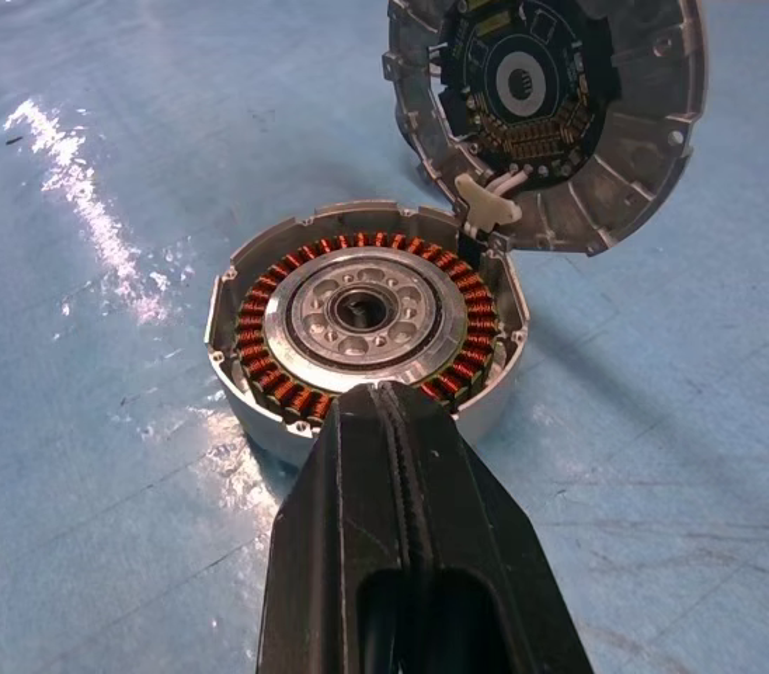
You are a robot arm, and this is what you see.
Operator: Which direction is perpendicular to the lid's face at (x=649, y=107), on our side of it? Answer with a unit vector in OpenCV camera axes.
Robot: x=-0.81, y=0.43, z=-0.39
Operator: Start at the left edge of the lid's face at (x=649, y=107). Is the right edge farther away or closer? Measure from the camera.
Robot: Closer.
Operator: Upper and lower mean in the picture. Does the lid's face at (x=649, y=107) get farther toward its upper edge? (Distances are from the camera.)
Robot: No.
